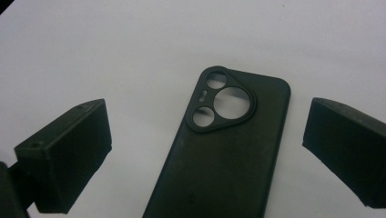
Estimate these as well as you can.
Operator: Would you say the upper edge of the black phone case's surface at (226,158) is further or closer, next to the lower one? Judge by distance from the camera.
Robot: Further
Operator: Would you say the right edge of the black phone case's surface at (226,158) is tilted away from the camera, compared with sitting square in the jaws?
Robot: No
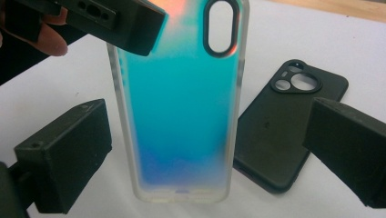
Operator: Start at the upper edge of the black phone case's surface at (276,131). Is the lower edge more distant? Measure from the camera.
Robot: No
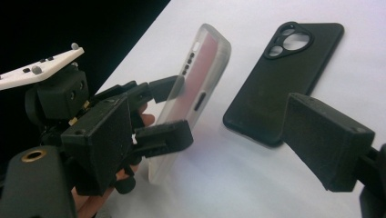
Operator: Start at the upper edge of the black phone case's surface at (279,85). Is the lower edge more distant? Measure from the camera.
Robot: No
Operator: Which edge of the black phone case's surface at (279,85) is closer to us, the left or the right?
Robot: The right edge
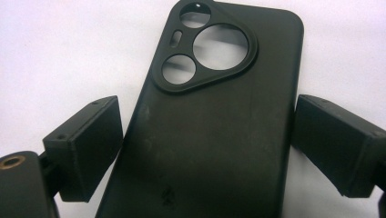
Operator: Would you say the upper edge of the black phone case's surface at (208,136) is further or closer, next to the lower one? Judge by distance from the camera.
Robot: Further
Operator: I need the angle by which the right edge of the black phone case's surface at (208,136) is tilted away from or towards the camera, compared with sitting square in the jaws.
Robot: 6° towards the camera
